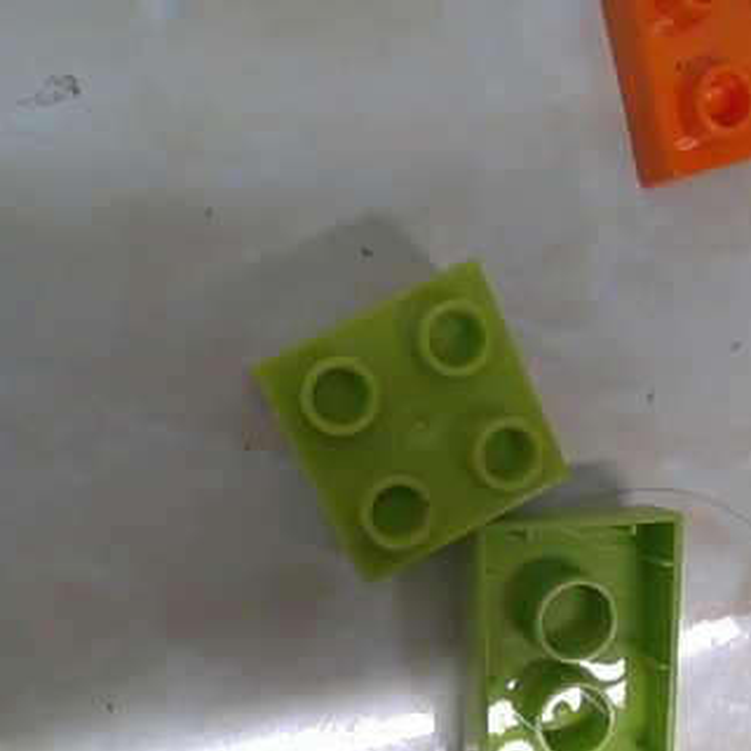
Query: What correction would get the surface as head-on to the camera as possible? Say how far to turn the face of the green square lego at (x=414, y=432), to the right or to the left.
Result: turn it left by 11°
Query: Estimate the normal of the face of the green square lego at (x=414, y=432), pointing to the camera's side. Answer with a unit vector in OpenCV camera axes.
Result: [0.14, -0.04, -0.99]
